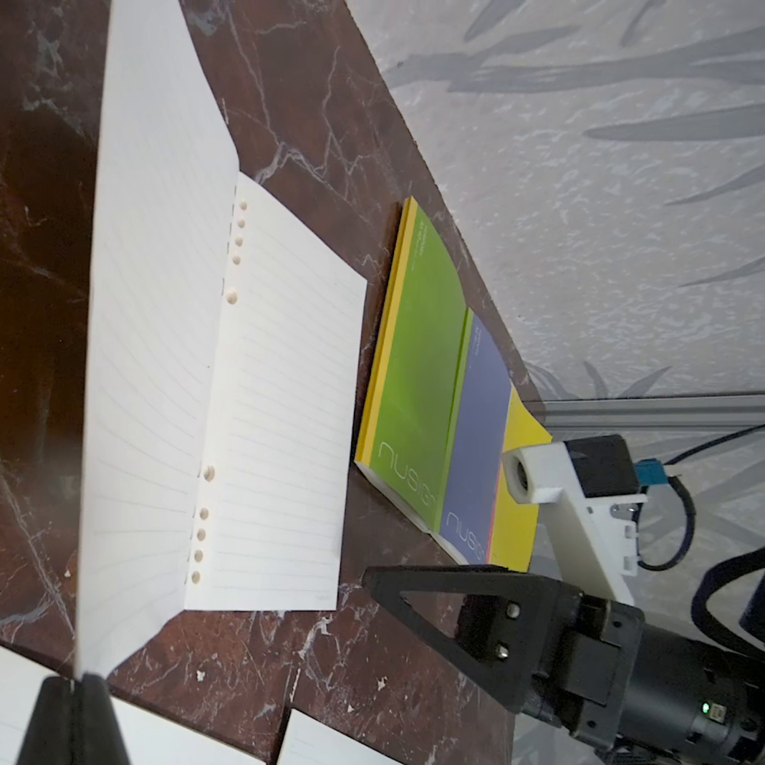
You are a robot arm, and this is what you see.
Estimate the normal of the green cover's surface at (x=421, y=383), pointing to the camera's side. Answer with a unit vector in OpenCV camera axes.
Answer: [0.93, -0.05, -0.35]
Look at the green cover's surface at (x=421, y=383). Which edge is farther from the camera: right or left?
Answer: right
